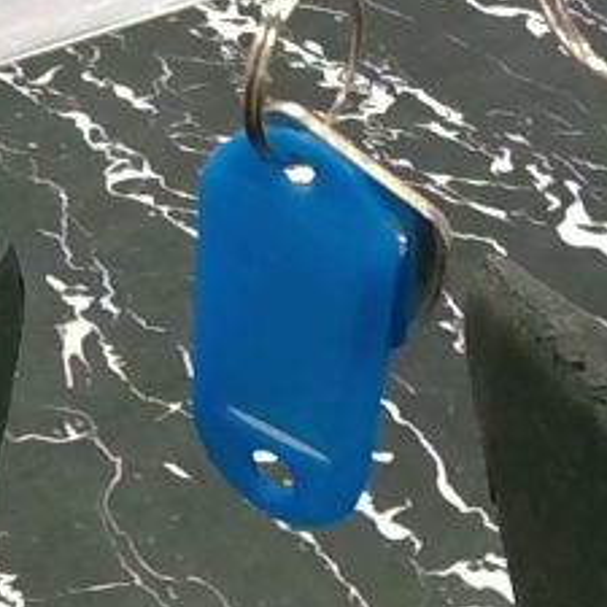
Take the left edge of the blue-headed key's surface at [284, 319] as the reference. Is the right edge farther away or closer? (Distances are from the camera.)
Closer.
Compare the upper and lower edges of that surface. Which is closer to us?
The upper edge.
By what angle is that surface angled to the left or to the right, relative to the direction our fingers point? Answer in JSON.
{"direction": "left", "degrees": 32}
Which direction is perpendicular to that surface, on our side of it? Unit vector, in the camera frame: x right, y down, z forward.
x=-0.46, y=0.46, z=-0.76
